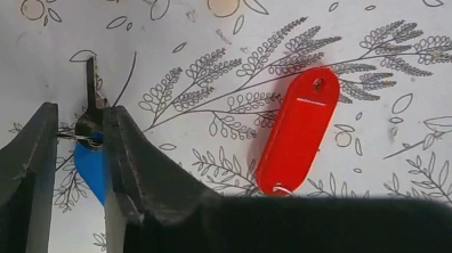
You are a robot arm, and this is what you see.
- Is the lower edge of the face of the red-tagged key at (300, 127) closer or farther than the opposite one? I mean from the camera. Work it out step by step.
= Normal (right, down, forward): [0.44, 0.36, -0.82]
Result: farther
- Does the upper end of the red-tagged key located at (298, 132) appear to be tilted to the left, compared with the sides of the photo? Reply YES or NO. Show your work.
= Ends: upper (324, 67); lower (271, 197)
Result: NO
